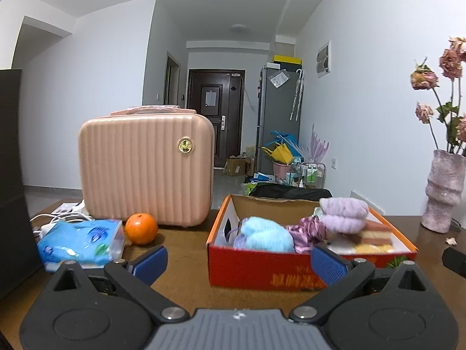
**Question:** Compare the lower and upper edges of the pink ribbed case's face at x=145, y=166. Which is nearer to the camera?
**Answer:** The upper edge.

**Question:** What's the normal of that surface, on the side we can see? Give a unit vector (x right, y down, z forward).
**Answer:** [0.03, 0.22, -0.98]

